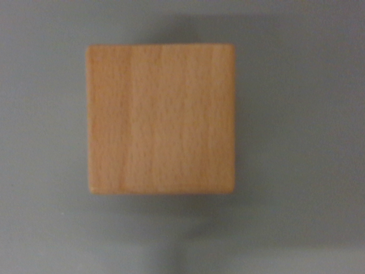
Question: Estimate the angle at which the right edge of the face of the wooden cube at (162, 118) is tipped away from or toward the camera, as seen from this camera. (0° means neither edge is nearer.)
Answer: 0°.

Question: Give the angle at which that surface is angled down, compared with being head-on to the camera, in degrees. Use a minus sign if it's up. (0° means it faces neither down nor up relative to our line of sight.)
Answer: -4

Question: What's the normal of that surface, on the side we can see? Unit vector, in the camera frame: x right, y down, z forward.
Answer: [0.05, -0.02, -1.00]

